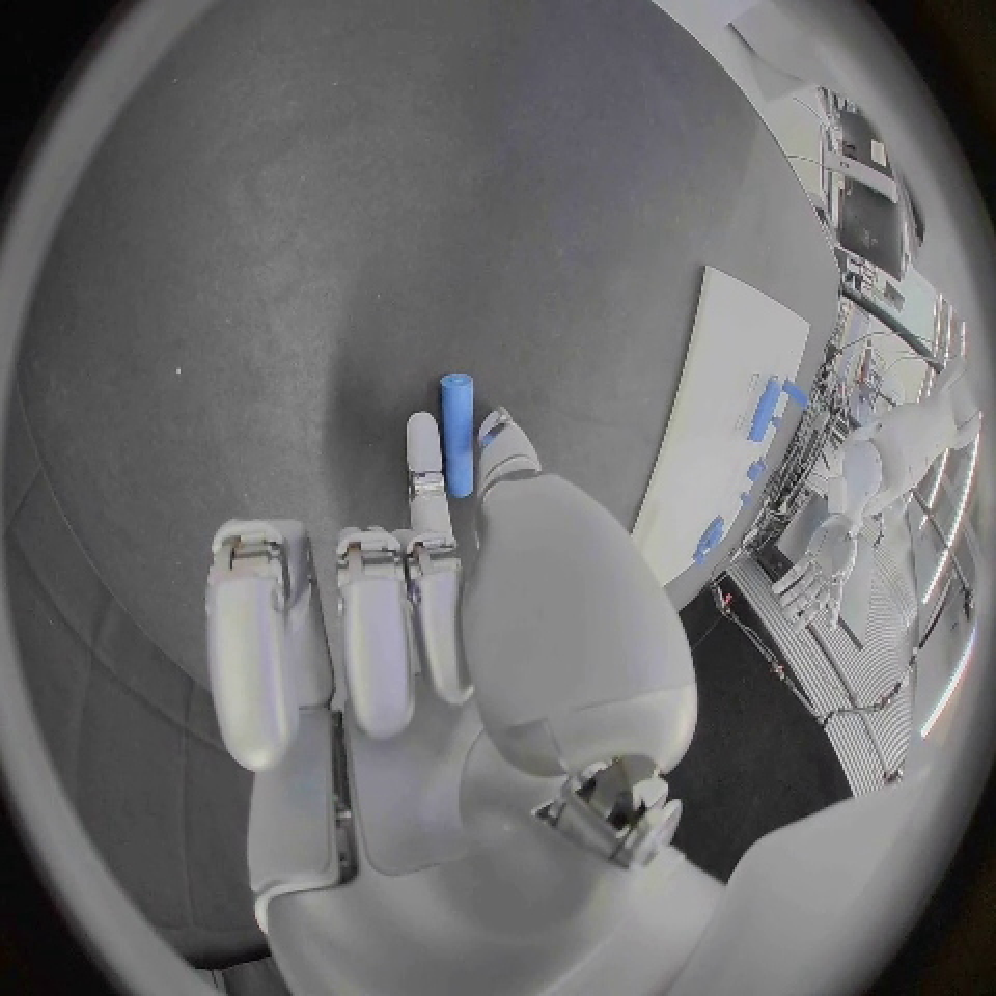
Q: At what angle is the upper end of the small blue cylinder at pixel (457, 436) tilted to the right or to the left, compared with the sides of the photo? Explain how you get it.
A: Ends: upper (456, 374); lower (459, 498)
Result: left by 1 degree
